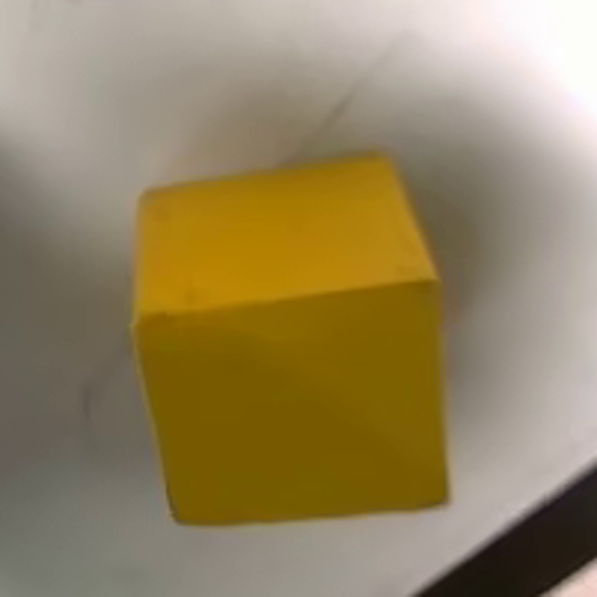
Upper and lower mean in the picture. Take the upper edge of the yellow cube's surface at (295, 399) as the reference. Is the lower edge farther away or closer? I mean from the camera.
Farther away.
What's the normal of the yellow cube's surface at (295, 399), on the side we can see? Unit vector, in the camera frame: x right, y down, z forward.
(0.11, 0.54, -0.83)
